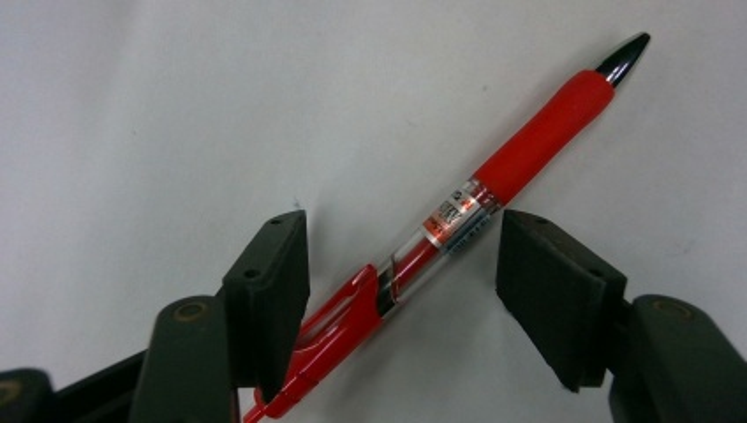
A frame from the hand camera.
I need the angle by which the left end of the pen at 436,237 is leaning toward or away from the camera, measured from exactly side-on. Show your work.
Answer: Ends: left 244,420; right 648,35
Axis, right to left (right, down, forward): [-0.70, 0.70, 0.12]
Result: 5° away from the camera
